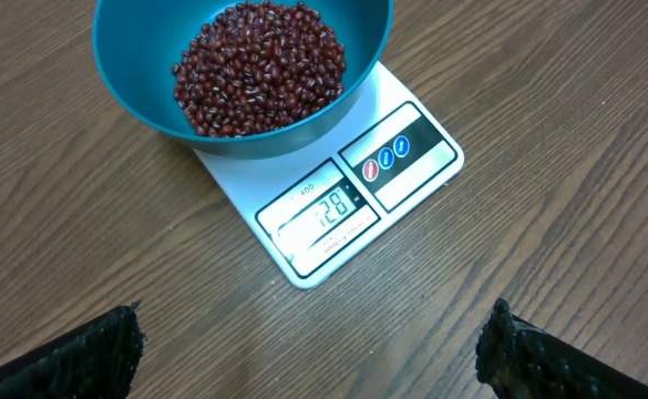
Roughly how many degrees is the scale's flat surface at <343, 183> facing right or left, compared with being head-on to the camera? 3° right
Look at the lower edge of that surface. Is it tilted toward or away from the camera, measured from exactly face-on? toward
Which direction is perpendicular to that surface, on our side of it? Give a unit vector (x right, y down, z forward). (0.00, -0.23, -0.97)
